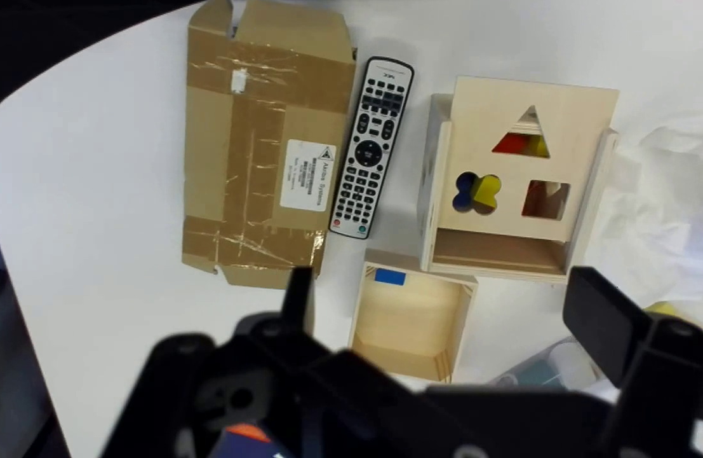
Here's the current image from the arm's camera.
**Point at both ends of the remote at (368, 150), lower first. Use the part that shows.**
(346, 235) and (392, 59)

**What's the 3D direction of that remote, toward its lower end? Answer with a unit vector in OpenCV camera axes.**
(-0.23, 0.88, 0.41)

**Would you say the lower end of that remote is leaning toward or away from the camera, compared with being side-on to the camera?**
Away

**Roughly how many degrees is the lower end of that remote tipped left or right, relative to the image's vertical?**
Left by 15 degrees

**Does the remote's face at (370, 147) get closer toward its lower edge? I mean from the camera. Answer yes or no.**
No

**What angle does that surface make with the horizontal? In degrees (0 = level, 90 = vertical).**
3 degrees

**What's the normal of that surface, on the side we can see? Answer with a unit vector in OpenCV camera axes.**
(-0.05, 0.41, -0.91)

